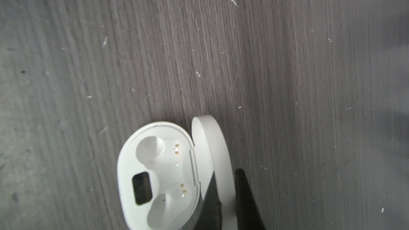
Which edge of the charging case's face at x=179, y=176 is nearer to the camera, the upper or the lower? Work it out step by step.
Normal (right, down, forward): [0.25, 0.13, -0.96]
Result: The upper edge
